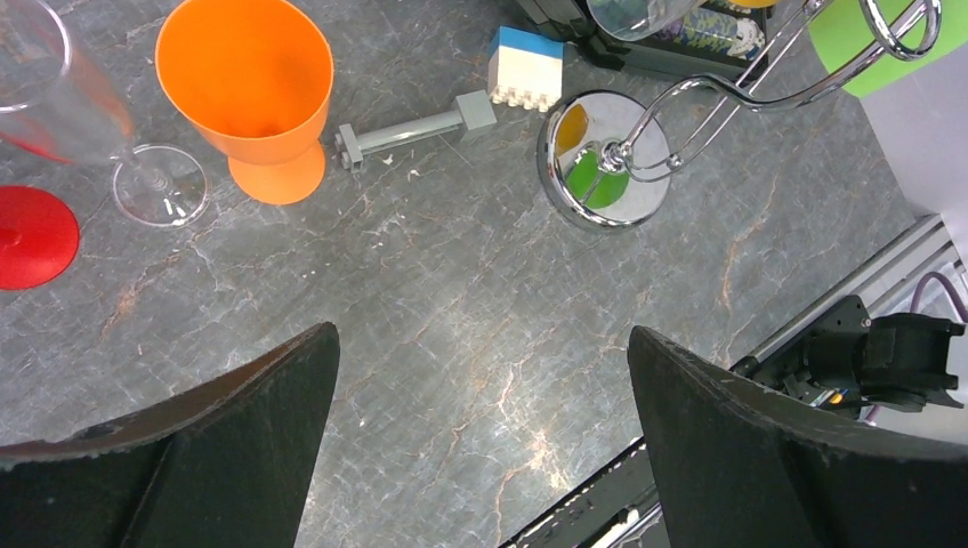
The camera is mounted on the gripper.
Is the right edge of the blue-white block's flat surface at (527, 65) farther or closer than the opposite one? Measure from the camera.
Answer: Farther.
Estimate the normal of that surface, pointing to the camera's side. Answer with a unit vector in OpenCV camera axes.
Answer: x=0.29, y=-0.05, z=-0.96
